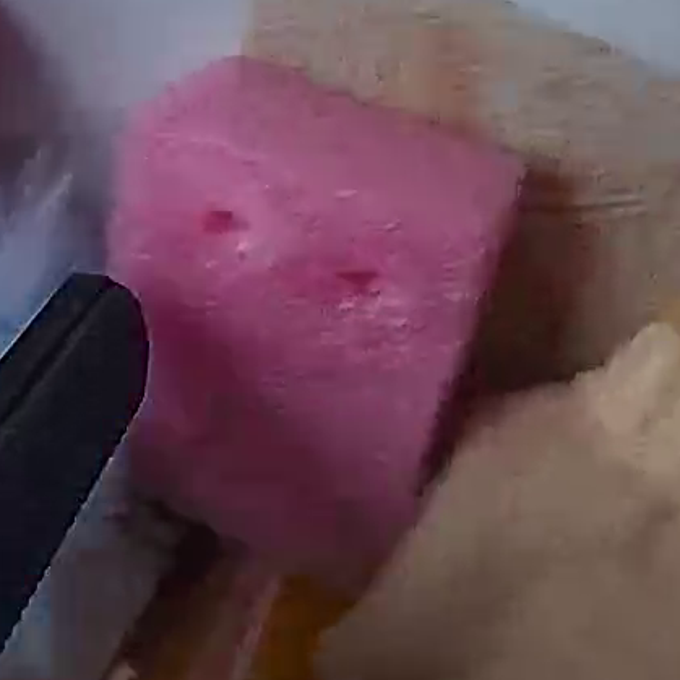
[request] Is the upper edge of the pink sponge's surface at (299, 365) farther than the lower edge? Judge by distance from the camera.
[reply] no
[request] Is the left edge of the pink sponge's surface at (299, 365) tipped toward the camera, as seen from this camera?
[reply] no
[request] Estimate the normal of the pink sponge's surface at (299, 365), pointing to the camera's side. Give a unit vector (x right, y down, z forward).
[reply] (-0.38, 0.62, -0.69)
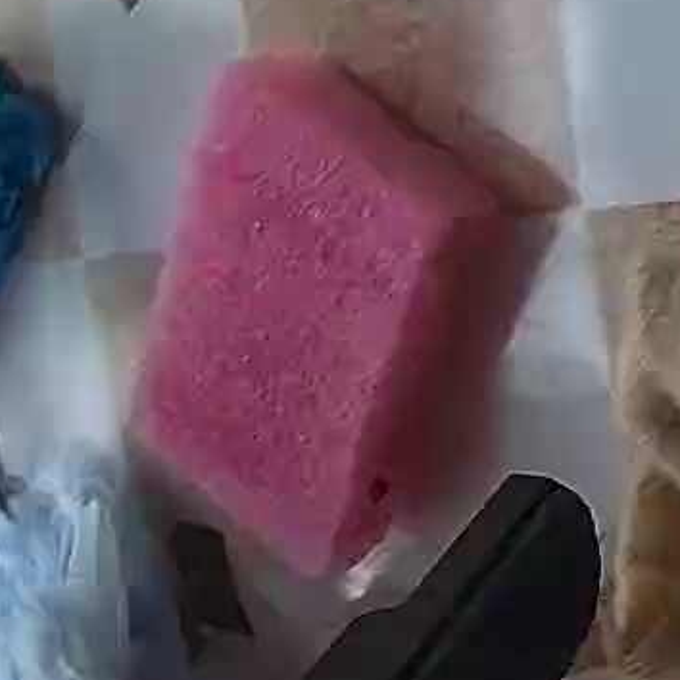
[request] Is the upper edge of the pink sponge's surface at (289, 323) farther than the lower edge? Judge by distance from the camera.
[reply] no
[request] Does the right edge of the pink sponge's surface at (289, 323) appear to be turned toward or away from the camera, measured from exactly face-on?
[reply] toward the camera
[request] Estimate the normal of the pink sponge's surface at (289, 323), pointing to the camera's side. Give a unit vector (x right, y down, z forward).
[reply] (-0.62, 0.26, -0.74)
